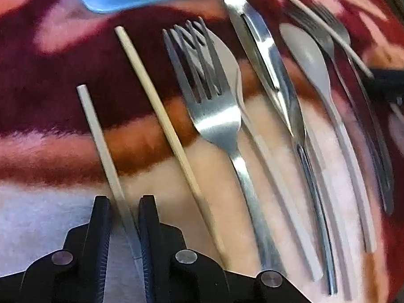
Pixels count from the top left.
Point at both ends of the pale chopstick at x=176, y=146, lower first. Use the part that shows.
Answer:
x=228, y=268 and x=118, y=26
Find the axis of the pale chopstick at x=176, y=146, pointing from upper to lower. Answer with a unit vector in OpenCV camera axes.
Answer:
[0.42, 0.90, -0.07]
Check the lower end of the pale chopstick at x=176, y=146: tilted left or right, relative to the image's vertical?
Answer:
Right
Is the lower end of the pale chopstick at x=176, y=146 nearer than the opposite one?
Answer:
Yes
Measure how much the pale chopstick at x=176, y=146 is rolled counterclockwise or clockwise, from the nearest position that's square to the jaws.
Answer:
Counterclockwise by 26 degrees
